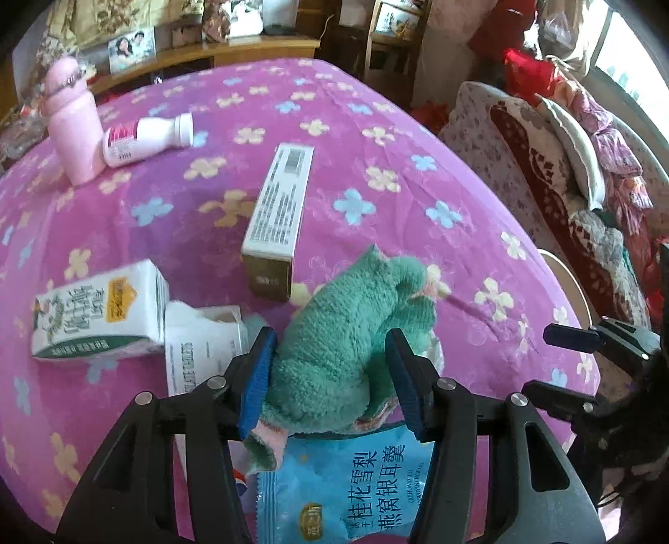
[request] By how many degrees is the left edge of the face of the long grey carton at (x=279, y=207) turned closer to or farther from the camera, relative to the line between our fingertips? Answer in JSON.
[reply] {"direction": "closer", "degrees": 9}
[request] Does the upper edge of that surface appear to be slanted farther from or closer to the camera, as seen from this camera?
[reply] Farther.
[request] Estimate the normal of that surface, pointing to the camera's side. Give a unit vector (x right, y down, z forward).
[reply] x=0.19, y=-0.50, z=-0.84
